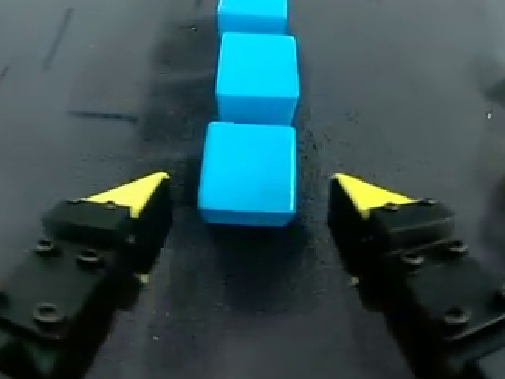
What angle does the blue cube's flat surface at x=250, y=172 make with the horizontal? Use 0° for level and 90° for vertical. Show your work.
Normal (right, down, forward): x=0.01, y=-0.27, z=-0.96
Up: x=0.02, y=-0.25, z=-0.97
Result: 2°.

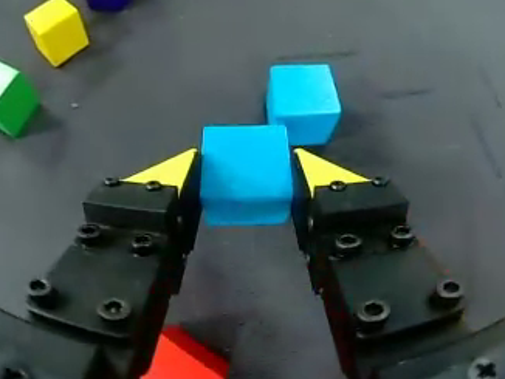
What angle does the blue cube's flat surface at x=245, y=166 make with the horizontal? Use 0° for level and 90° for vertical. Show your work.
Normal (right, down, forward): x=0.02, y=-0.41, z=-0.91
Up: x=0.04, y=-0.34, z=-0.94
Result: 4°.

